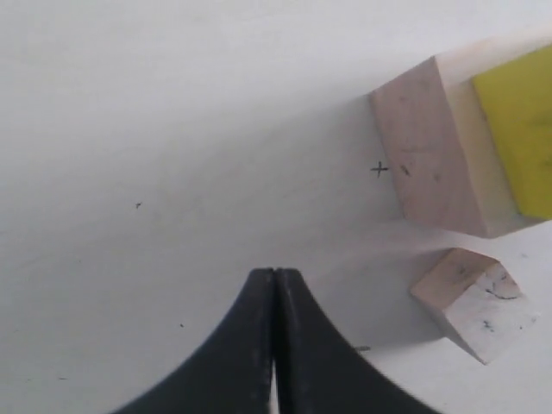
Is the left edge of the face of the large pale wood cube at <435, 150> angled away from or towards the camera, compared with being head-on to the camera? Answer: away
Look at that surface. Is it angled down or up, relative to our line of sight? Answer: down
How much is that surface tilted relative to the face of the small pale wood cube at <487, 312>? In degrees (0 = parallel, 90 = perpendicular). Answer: 89 deg
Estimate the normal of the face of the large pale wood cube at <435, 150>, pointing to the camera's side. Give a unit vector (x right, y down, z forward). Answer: (-0.95, 0.32, -0.09)
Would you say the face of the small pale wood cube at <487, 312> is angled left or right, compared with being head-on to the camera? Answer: right
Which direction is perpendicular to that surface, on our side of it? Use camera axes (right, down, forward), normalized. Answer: (0.12, 0.07, -0.99)
